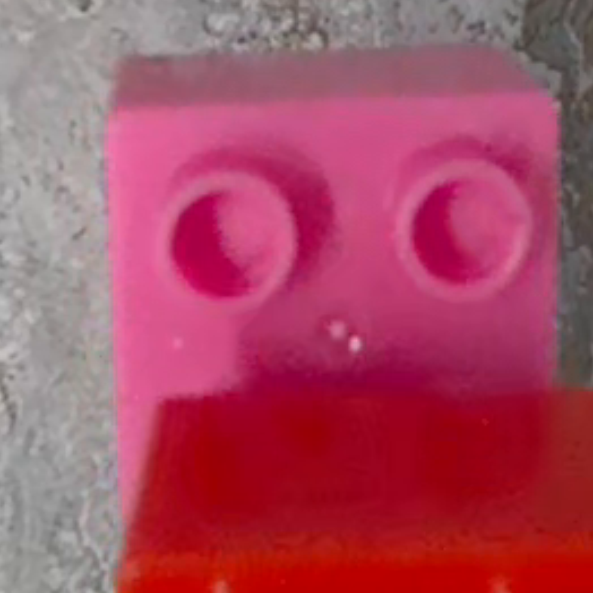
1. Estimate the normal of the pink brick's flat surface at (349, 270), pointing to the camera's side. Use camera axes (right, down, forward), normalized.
(-0.08, 0.24, -0.97)
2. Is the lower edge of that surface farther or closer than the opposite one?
farther
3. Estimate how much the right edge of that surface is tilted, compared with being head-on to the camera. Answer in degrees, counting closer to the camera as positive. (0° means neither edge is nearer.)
3
